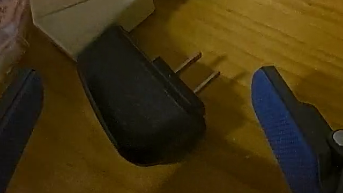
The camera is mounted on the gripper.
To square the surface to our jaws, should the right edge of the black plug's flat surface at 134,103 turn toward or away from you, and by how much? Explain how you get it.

Normal (right, down, forward): x=-0.16, y=-0.31, z=-0.94
Line between the fingertips: x=1.00, y=-0.01, z=0.07
Result: Turn it away from me by 13°

